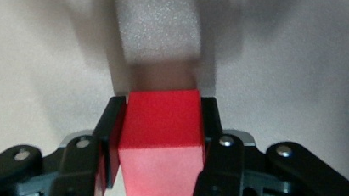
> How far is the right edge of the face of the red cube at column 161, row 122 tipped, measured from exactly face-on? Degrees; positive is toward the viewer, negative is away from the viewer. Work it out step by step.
Normal (right, down, forward): x=-0.07, y=-0.79, z=-0.60
Result: 8
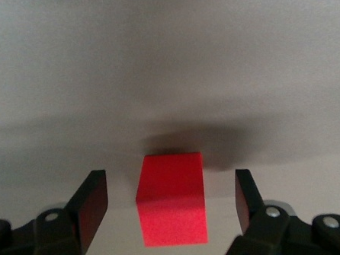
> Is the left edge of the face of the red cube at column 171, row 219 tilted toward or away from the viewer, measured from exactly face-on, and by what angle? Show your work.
Normal (right, down, forward): x=-0.06, y=0.50, z=-0.87
Result: 4 degrees away from the viewer
